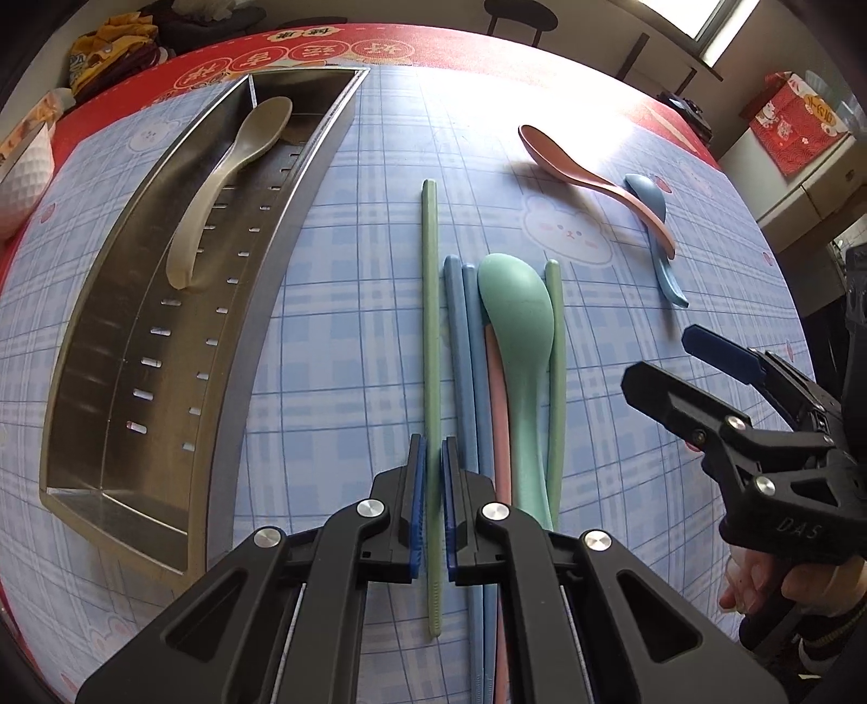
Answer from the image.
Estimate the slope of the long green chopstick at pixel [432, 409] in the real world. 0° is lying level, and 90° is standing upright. 1°.
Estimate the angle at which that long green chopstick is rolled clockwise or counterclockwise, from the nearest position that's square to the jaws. 1° counterclockwise.
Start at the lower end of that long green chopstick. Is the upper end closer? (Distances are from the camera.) No.
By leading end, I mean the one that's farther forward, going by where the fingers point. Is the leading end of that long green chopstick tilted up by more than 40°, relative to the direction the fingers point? Yes.
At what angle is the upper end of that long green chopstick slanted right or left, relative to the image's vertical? 1° left.
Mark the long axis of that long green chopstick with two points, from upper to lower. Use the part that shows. [429, 179] and [435, 637]
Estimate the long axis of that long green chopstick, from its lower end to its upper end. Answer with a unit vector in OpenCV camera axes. (-0.01, -0.95, 0.32)
